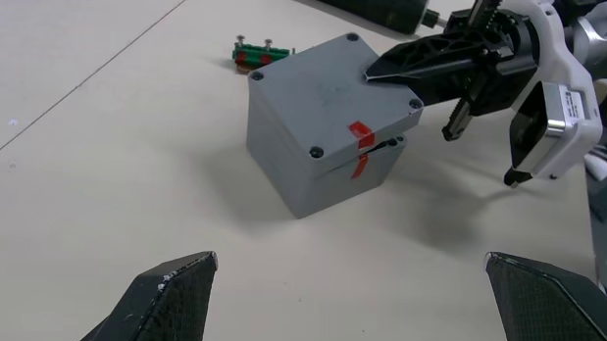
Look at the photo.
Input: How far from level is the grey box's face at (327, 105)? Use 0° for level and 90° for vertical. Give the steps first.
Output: Normal (right, down, forward): (0.06, -0.57, -0.82)
Up: (0.18, -0.66, -0.73)
Result: 10 deg
